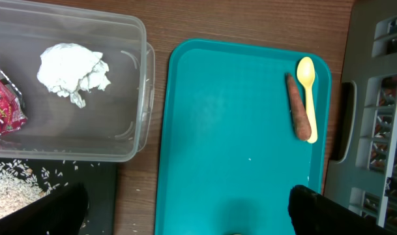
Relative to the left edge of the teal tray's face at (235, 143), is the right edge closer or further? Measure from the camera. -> further
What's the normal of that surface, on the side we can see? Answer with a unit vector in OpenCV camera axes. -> [0.16, 0.02, -0.99]
